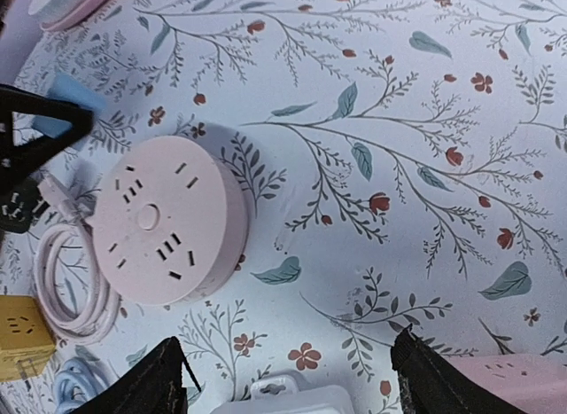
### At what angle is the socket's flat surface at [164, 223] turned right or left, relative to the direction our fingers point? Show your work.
Normal (right, down, forward): x=-0.24, y=-0.21, z=-0.95
Fingers: x=0.00, y=-0.45, z=0.89
Result: Left by 16 degrees.

